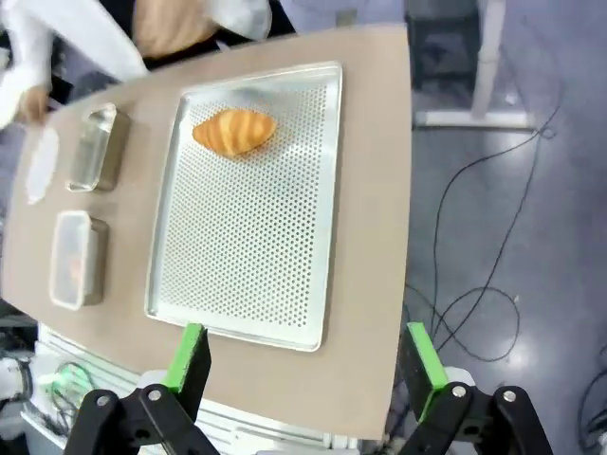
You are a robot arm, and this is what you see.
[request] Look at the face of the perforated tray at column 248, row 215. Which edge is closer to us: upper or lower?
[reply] Lower.
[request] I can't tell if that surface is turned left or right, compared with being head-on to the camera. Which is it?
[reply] Left.
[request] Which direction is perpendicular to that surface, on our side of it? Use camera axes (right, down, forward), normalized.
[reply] [-0.35, -0.17, -0.92]
